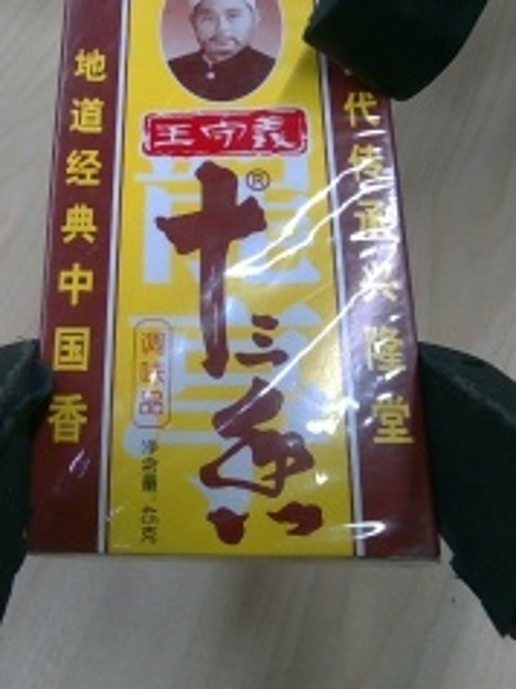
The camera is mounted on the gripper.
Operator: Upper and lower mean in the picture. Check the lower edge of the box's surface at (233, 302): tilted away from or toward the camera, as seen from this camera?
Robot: toward
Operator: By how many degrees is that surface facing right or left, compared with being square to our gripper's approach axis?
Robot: left by 4°
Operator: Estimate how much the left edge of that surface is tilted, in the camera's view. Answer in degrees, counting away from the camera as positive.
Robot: -3
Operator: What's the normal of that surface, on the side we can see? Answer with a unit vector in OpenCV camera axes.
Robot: [0.08, -0.26, -0.96]
